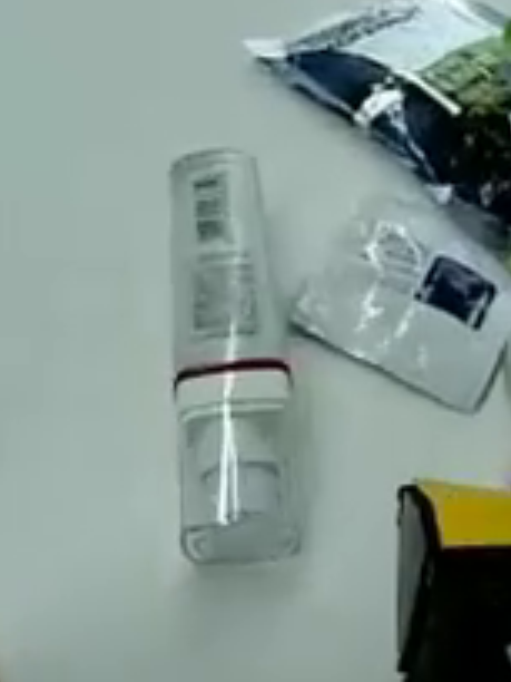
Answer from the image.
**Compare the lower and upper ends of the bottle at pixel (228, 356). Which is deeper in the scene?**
Upper

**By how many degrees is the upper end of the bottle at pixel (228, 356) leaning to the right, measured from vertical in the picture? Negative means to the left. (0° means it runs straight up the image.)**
-4

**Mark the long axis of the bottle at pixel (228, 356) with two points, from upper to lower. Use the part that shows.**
(208, 151) and (240, 560)

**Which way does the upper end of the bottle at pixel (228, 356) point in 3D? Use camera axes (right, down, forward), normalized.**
[-0.10, -0.86, 0.49]

